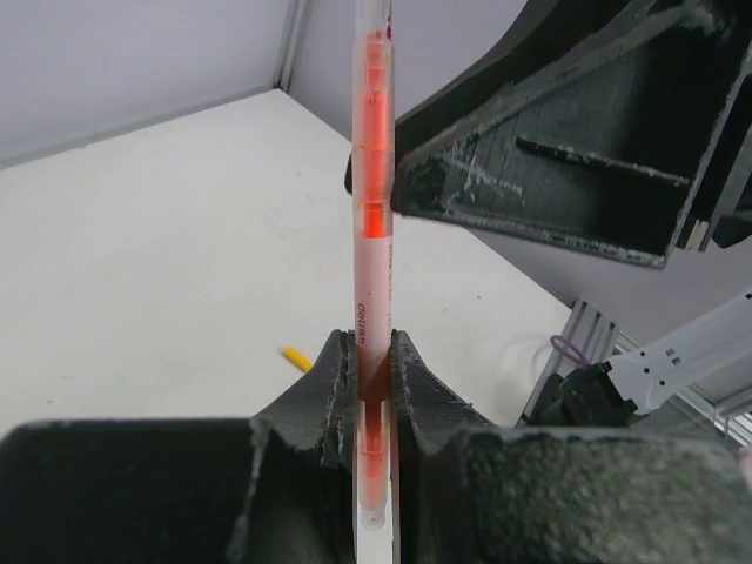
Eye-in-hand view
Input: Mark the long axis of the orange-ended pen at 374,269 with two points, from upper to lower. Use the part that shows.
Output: 374,0 and 374,528
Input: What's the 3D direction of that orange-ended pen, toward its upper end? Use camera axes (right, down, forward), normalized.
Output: [0.00, -0.96, -0.29]
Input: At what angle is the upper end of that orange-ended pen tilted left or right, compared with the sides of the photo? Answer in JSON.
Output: {"direction": "none", "degrees": 0}
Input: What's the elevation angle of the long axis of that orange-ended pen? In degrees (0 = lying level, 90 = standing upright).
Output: 52 degrees
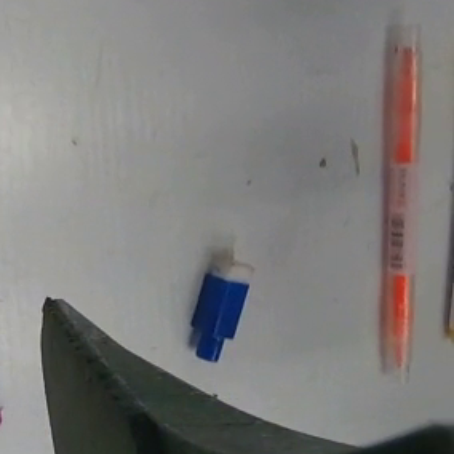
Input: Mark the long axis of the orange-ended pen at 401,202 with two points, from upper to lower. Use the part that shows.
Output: 406,25 and 396,375
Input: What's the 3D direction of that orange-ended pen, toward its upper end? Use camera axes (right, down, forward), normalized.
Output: [-0.04, -0.96, -0.27]
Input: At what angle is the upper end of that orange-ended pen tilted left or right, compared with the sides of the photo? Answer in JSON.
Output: {"direction": "right", "degrees": 2}
